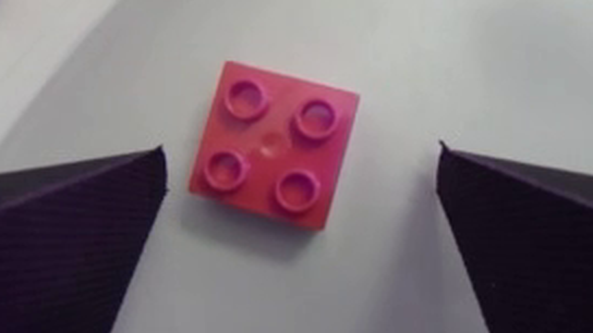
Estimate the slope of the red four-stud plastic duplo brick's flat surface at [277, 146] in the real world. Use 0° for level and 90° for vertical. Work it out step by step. Normal (right, down, forward): x=-0.07, y=0.03, z=-1.00
Up: x=-0.08, y=0.02, z=-1.00
Result: 1°
